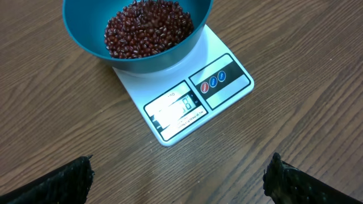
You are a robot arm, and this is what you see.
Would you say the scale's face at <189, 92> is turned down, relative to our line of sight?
no

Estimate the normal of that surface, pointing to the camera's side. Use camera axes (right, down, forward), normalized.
(-0.02, -0.25, -0.97)

